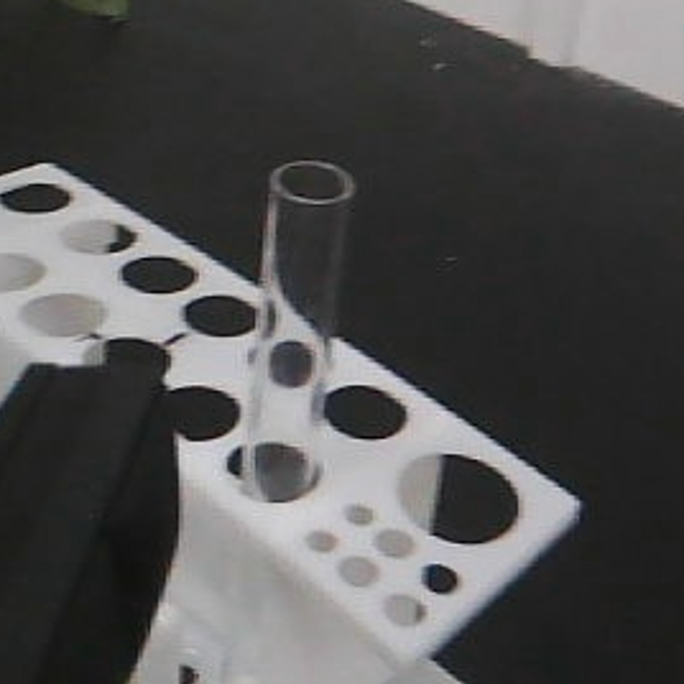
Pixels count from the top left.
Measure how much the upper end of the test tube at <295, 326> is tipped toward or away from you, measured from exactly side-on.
toward by 43 degrees
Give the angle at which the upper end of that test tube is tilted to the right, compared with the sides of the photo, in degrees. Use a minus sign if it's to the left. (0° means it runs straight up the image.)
5
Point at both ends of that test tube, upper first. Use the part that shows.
<311, 160> and <278, 501>
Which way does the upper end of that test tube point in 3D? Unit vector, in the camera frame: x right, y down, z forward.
(0.08, -0.73, -0.68)
